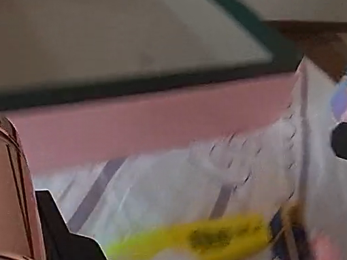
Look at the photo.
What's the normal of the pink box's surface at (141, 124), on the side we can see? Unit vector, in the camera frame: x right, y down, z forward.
(0.52, 0.67, -0.53)
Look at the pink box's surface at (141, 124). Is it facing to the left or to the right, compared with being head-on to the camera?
Right
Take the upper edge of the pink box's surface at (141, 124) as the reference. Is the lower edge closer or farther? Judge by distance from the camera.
Farther
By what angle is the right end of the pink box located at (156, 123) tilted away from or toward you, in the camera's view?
Away by 40 degrees
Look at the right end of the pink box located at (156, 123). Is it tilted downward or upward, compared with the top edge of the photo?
Up
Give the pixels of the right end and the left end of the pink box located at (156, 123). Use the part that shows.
(298, 95) and (9, 145)
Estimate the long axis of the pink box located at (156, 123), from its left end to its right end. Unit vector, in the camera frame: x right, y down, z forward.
(0.79, -0.14, 0.60)
